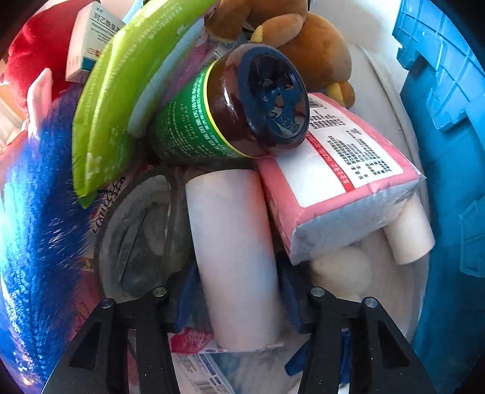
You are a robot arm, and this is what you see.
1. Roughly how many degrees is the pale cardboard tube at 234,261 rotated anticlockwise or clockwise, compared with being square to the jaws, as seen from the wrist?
Anticlockwise by 10°
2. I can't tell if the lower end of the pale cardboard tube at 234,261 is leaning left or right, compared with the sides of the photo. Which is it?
Right
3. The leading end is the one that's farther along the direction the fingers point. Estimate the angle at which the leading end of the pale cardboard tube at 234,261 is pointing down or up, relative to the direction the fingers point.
Up by 69°
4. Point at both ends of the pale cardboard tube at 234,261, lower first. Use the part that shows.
250,350 and 220,171
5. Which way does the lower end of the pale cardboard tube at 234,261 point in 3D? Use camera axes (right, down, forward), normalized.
x=0.16, y=0.97, z=-0.16
